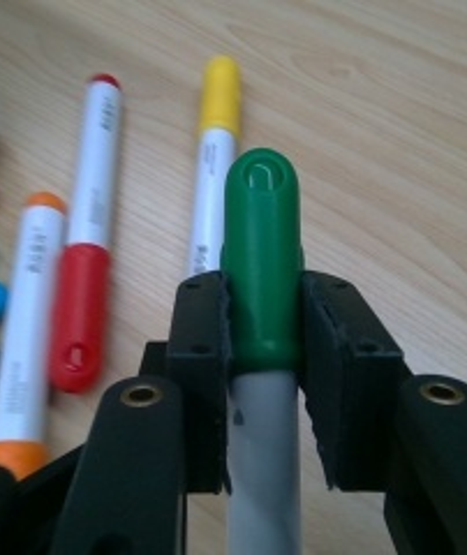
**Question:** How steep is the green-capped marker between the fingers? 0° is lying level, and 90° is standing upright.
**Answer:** 13°

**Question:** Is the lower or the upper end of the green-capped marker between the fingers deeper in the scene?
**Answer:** upper

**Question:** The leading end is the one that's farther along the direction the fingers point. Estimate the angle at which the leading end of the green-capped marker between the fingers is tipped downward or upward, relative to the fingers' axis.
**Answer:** up by 56°

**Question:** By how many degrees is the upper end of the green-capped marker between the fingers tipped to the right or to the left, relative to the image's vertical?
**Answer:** left by 1°

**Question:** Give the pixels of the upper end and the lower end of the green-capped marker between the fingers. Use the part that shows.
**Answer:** (x=264, y=148) and (x=266, y=373)

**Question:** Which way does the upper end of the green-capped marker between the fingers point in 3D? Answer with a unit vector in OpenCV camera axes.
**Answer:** x=0.01, y=-0.96, z=0.29

